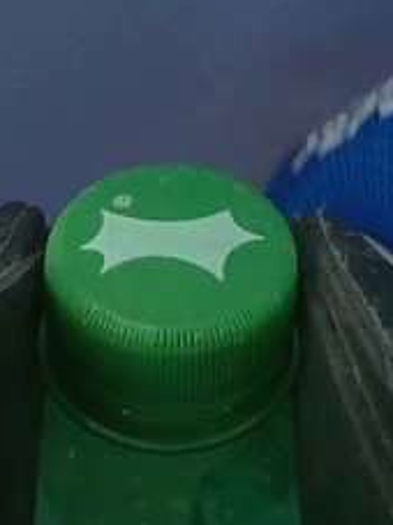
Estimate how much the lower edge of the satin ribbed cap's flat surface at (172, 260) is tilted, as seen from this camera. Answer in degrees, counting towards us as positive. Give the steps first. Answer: Normal (right, down, forward): [0.07, -0.63, -0.77]
Result: 39
